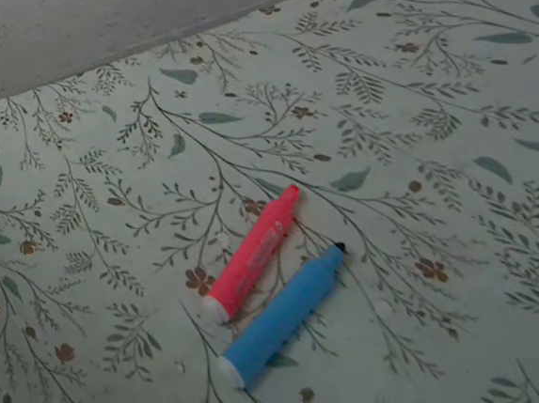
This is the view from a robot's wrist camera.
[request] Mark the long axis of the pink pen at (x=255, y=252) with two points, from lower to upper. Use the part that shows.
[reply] (x=214, y=319) and (x=296, y=186)
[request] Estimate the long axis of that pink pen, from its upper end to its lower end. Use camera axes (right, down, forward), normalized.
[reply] (-0.44, 0.64, -0.63)
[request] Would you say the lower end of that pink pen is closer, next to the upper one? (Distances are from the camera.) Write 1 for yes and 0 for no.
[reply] 1
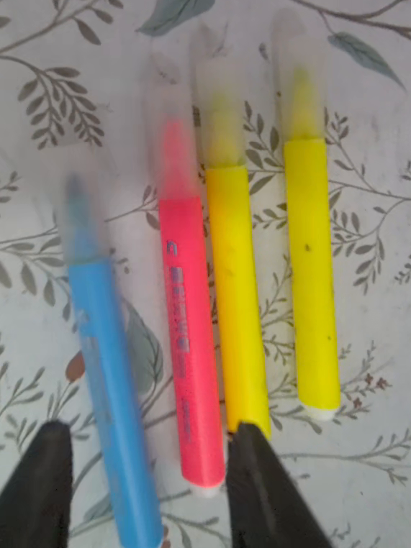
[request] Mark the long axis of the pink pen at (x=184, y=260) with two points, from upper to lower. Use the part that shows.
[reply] (x=164, y=56) and (x=207, y=494)
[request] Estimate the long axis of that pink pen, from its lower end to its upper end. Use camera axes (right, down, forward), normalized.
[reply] (-0.09, -0.98, -0.20)
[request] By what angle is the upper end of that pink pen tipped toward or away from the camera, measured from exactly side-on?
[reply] 11 degrees toward
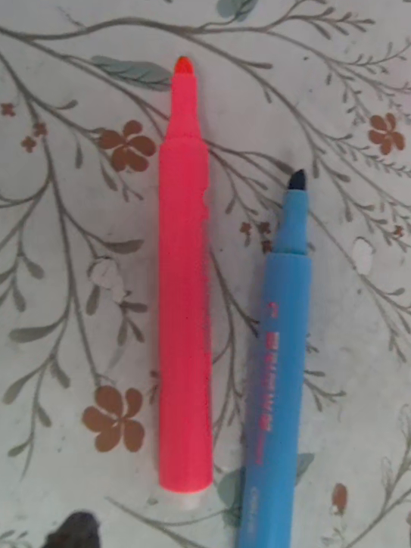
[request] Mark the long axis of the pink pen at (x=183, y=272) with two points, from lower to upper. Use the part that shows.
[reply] (x=183, y=495) and (x=182, y=57)
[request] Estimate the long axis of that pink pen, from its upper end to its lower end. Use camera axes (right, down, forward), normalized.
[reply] (0.01, 1.00, -0.05)
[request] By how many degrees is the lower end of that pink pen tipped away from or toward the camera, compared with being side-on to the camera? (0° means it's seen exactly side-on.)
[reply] 3 degrees toward
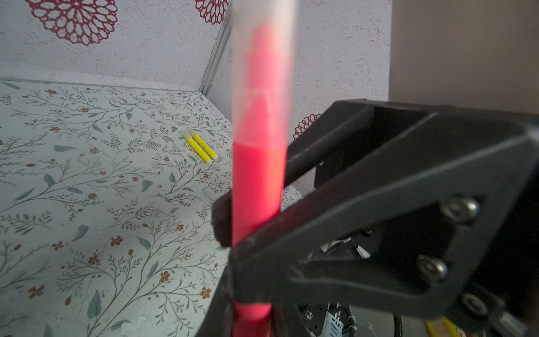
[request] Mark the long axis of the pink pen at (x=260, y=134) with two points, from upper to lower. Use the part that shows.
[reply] (x=261, y=0) and (x=258, y=245)
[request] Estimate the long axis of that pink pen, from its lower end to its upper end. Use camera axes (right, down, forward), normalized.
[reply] (0.03, -0.95, -0.31)
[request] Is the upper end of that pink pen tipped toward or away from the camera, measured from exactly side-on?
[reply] Toward
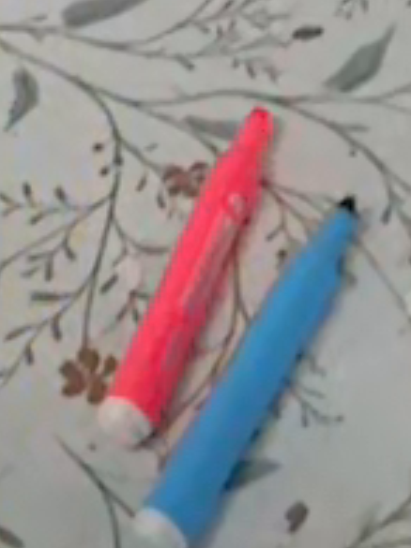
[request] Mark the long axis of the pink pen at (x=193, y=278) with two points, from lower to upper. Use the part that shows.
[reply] (x=120, y=447) and (x=267, y=109)
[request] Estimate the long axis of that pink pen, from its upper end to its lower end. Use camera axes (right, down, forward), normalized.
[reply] (-0.33, 0.72, -0.61)
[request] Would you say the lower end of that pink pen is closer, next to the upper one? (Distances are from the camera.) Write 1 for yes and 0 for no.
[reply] 1
